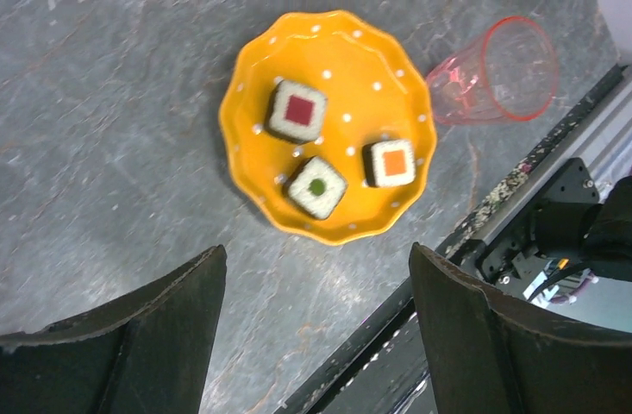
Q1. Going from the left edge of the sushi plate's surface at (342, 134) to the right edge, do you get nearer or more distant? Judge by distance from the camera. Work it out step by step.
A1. Normal (right, down, forward): [0.35, 0.02, -0.94]
Result: More distant.

